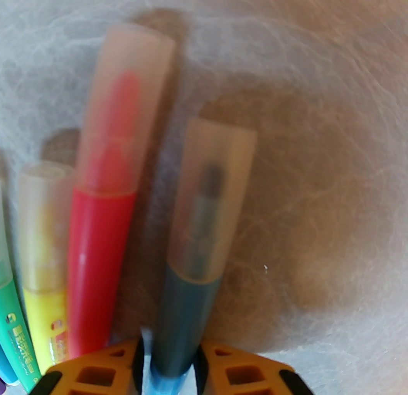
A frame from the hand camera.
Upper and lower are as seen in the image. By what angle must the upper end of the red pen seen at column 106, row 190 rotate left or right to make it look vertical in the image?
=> turn it 9° left
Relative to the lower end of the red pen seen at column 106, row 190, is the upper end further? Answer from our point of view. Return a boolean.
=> false
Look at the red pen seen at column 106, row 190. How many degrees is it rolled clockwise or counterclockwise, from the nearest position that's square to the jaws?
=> 13° clockwise
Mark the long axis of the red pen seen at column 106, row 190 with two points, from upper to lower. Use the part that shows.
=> column 143, row 26 and column 88, row 360
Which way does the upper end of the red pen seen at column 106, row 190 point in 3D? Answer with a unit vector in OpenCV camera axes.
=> (0.25, -0.95, -0.20)
